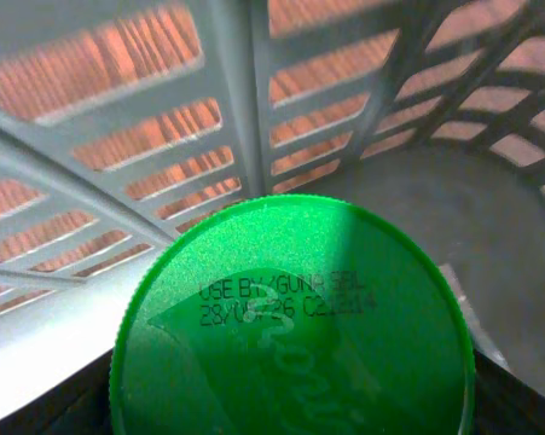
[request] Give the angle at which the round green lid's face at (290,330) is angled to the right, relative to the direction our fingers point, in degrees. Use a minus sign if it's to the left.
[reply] 1
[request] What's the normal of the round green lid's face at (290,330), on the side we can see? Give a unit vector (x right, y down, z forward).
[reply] [-0.02, -0.23, -0.97]
